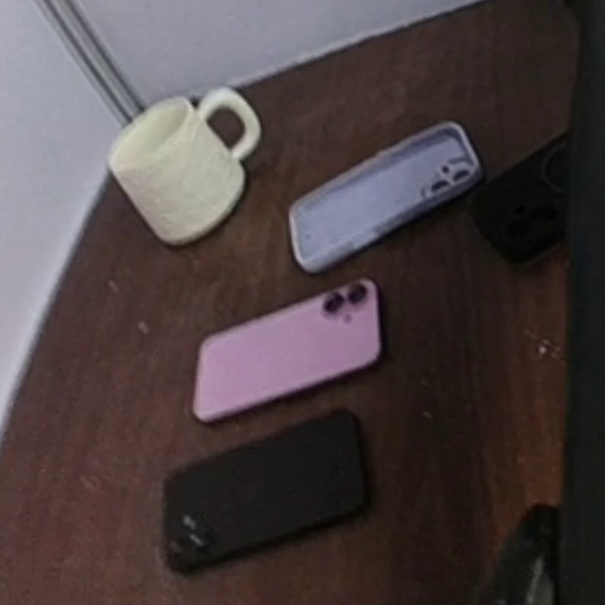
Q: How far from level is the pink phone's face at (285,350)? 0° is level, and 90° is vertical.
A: 0 deg.
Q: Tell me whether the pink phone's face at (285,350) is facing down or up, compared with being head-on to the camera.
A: Up.
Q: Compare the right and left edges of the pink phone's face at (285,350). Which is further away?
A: Left.
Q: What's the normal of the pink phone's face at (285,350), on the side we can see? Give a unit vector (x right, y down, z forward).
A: [-0.53, -0.58, -0.62]
